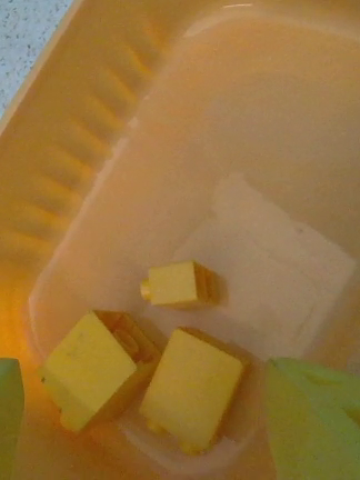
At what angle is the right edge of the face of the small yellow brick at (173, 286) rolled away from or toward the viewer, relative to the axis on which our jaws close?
25° toward the viewer.
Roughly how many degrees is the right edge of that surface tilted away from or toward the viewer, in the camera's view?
21° toward the viewer.
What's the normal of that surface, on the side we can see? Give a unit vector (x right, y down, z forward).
(-0.35, -0.17, -0.92)
